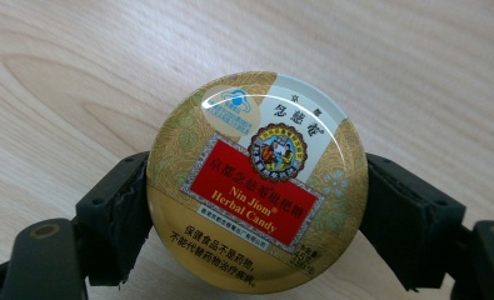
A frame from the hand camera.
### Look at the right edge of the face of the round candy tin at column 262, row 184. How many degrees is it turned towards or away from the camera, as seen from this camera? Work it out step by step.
Normal (right, down, forward): (0.05, 0.06, -1.00)
Result: away from the camera by 6°

